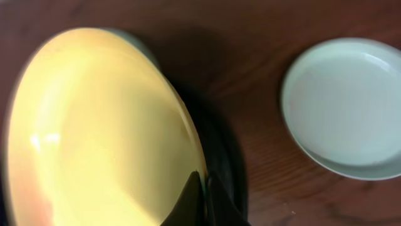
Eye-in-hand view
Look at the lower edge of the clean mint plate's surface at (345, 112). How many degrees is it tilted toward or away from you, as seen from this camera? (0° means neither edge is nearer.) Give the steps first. Normal (right, down, forward): (-0.10, -0.23, -0.97)
Result: Toward by 16°.
